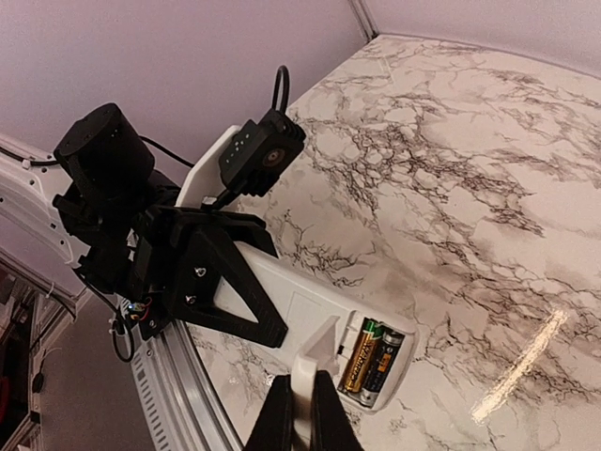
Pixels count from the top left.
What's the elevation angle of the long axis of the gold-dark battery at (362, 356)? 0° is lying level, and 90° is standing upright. 29 deg
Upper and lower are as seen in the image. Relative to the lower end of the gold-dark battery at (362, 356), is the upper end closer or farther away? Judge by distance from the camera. Closer
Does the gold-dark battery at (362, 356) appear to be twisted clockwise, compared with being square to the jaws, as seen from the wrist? Yes
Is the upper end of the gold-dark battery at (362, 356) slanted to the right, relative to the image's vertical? Yes
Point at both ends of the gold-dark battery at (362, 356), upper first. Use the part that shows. (376, 321) and (347, 391)
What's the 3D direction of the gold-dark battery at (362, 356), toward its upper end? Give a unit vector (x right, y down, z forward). x=0.27, y=-0.96, z=-0.11
